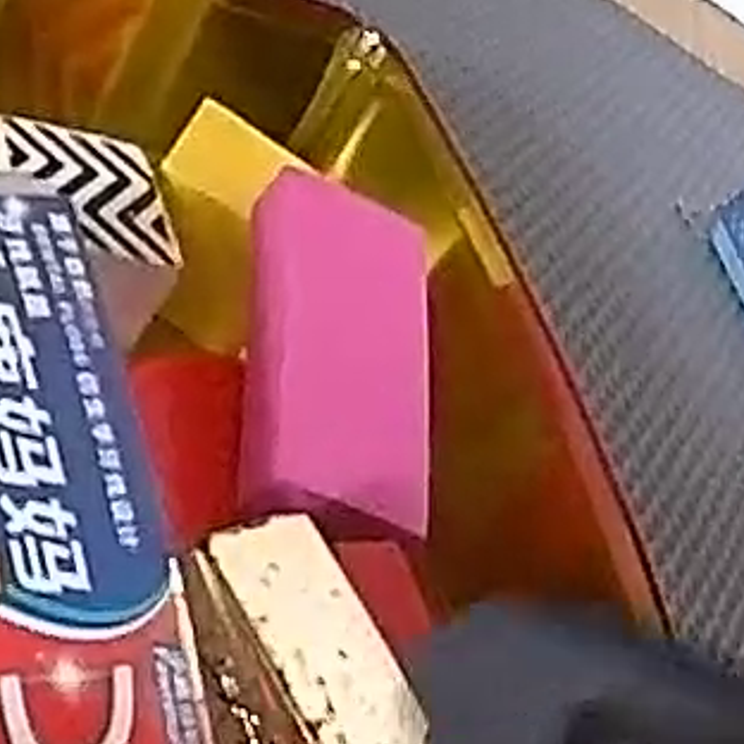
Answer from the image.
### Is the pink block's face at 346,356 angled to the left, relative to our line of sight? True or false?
false

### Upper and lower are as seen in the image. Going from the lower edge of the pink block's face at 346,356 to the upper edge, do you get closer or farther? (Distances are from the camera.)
farther

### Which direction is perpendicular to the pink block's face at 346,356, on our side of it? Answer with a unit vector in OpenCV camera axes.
[0.51, -0.46, -0.72]

